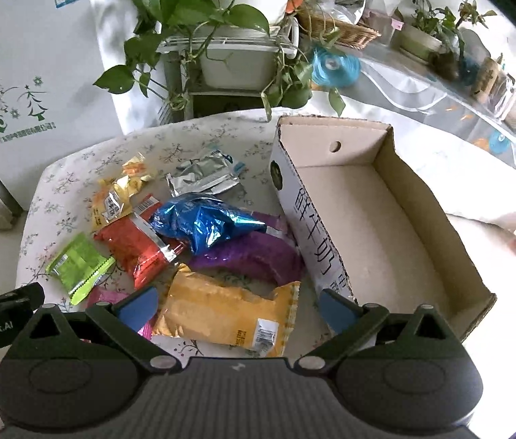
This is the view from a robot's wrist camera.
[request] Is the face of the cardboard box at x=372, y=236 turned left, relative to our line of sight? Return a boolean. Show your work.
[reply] Normal (right, down, forward): x=0.12, y=-0.58, z=-0.81
Result: false
